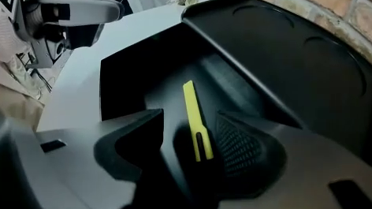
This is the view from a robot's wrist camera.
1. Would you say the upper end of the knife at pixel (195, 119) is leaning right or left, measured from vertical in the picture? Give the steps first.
Ends: upper (186, 81); lower (207, 160)
Result: Left.
